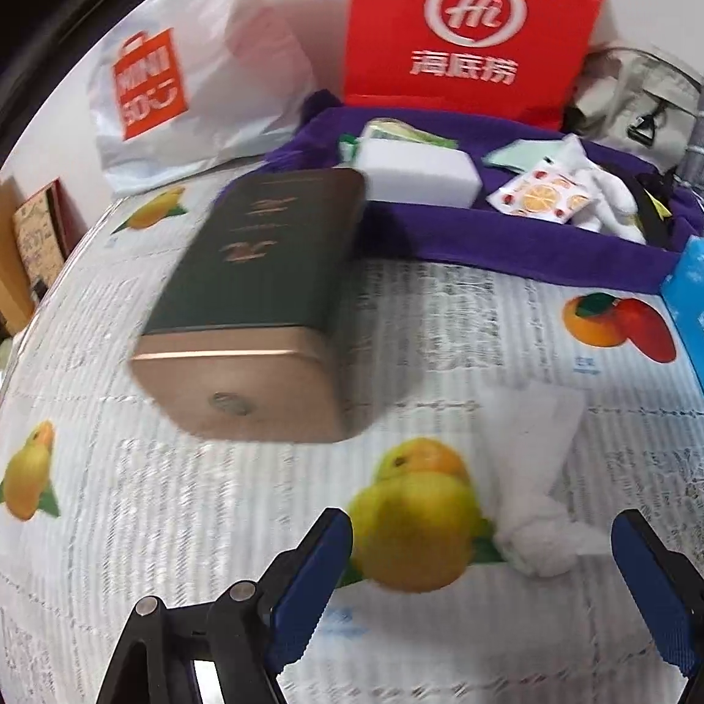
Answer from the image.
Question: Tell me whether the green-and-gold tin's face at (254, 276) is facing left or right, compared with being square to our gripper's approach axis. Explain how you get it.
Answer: Normal (right, down, forward): (-0.08, -0.59, -0.80)
Fingers: (0.33, -0.11, 0.94)
Result: Right.

